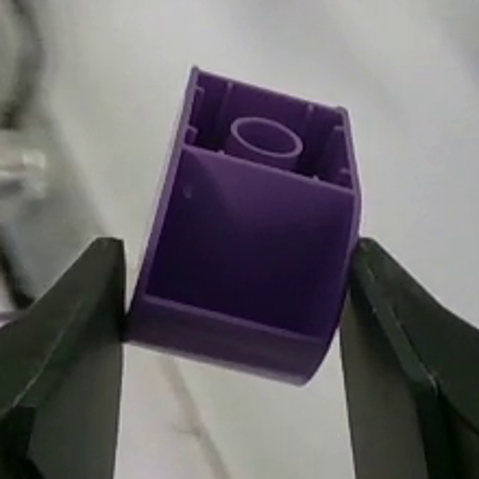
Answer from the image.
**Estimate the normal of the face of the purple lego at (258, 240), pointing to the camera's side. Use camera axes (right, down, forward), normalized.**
x=0.05, y=0.14, z=-0.99

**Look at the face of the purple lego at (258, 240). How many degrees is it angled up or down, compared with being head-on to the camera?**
8° down.

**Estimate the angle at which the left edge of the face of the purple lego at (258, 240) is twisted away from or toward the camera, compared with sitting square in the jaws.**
3° toward the camera.

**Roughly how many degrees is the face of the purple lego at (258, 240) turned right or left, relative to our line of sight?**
4° right.

